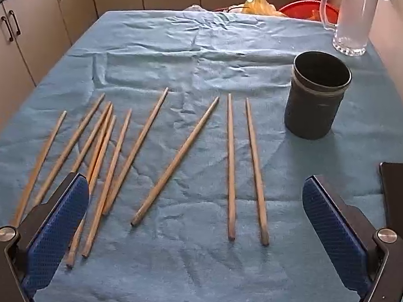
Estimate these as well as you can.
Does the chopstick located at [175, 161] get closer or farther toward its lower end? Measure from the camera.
Closer
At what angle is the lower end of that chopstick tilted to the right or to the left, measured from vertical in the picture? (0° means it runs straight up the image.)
Left by 34°
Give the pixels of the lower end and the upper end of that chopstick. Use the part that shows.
[132, 225] and [218, 97]
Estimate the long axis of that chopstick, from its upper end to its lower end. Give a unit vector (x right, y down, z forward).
(-0.44, 0.72, -0.54)
